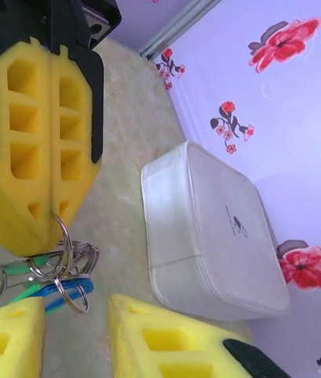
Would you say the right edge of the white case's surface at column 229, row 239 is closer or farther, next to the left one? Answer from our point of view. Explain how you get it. Normal (right, down, forward): (0.75, -0.40, -0.53)
Result: Farther
